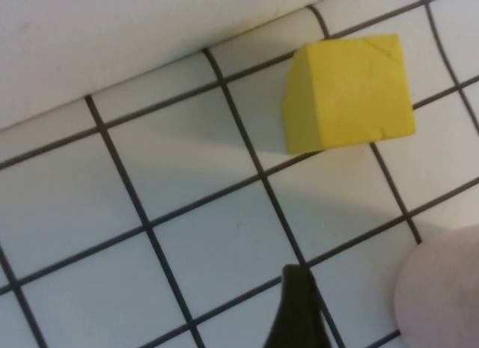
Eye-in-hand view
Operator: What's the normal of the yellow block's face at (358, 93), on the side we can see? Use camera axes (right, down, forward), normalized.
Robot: x=0.12, y=-0.16, z=-0.98
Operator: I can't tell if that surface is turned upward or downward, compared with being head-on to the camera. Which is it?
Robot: up
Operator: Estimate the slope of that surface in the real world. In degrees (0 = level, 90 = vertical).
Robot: 3°
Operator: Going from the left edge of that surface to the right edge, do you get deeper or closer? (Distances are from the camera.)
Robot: deeper
